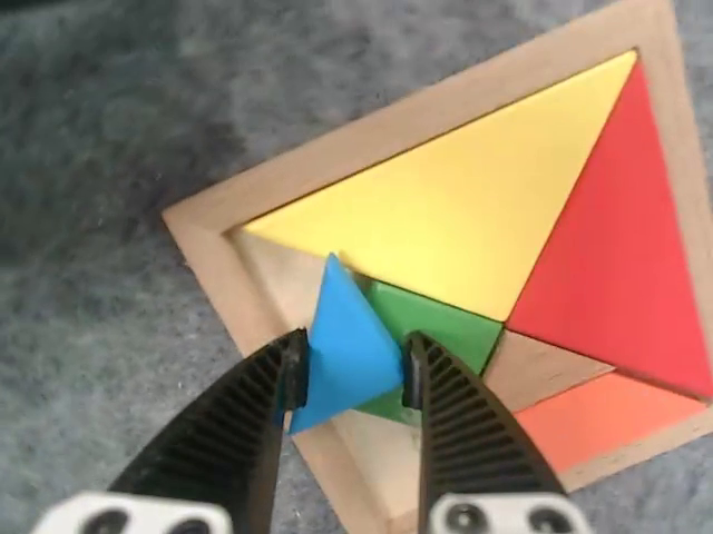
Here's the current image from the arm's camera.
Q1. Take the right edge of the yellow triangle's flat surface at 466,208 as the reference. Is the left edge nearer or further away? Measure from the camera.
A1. nearer

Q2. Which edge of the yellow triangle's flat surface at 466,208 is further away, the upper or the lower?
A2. lower

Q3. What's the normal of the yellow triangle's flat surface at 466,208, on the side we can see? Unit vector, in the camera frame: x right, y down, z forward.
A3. (0.09, 0.28, -0.96)

